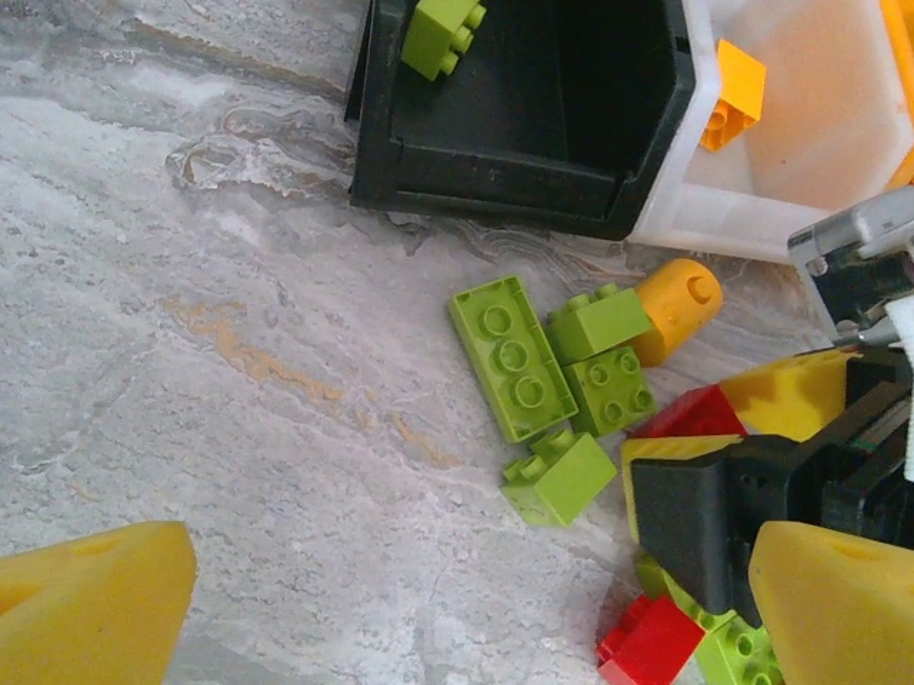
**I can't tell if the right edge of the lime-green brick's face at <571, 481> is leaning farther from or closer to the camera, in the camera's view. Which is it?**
Farther

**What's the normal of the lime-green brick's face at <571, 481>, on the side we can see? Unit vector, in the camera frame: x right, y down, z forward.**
x=0.30, y=-0.26, z=-0.92

